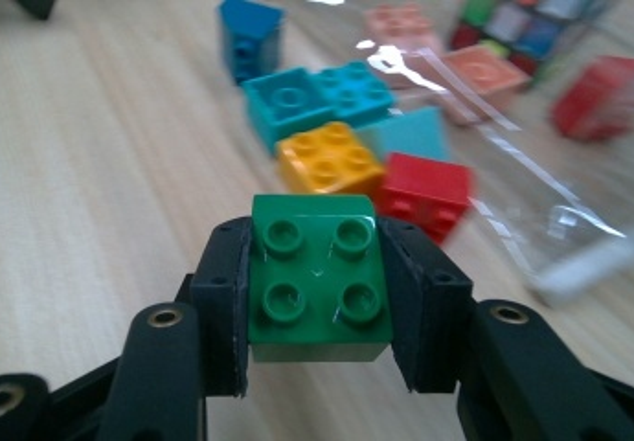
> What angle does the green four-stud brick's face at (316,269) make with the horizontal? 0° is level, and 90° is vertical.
4°
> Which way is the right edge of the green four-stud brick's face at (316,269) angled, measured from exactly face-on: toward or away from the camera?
Away from the camera
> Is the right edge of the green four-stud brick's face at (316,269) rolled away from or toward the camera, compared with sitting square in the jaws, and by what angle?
3° away from the camera
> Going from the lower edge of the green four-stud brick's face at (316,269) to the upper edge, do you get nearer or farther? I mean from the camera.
Farther
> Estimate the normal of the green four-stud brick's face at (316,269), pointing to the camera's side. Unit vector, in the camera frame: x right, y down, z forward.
[0.13, -0.50, -0.86]
